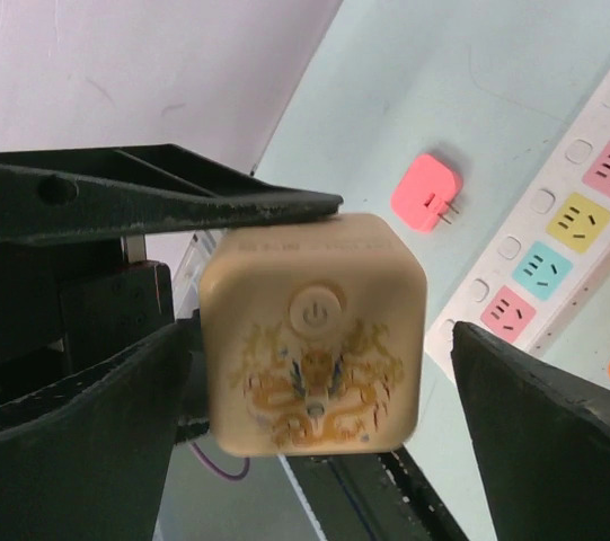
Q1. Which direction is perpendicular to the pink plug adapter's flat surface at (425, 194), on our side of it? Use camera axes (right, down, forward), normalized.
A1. (-0.74, -0.11, -0.66)

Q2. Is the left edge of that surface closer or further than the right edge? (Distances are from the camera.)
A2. further

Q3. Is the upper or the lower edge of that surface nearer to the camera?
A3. lower

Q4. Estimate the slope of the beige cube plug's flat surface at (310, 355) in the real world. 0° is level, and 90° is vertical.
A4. 56°

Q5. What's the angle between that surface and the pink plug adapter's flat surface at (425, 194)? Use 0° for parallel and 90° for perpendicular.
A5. 54°

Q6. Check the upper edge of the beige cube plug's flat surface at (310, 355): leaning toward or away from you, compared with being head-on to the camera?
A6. toward

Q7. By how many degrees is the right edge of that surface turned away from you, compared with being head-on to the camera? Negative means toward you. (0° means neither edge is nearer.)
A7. 2

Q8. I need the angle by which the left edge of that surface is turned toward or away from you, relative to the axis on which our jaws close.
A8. 3° toward

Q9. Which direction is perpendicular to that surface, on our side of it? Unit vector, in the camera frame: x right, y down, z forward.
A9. (0.02, 0.30, -0.95)

